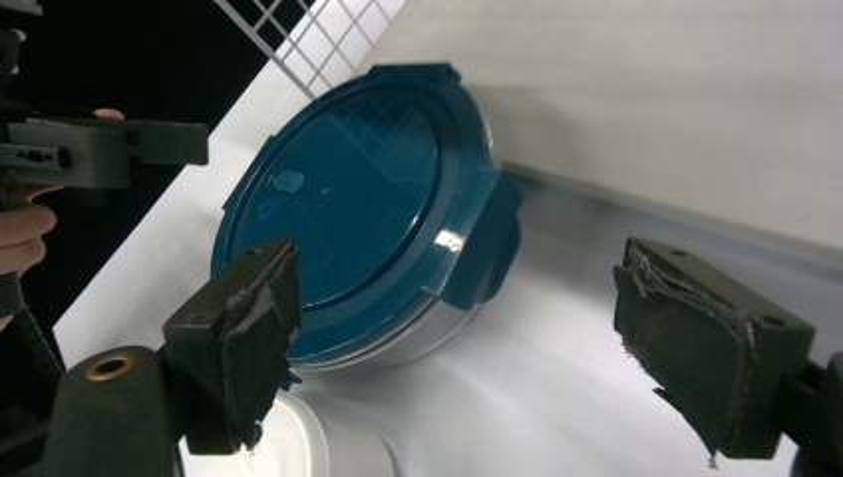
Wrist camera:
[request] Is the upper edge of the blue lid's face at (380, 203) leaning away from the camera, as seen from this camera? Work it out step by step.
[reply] Normal (right, down, forward): [-0.48, -0.42, -0.77]
Result: Yes
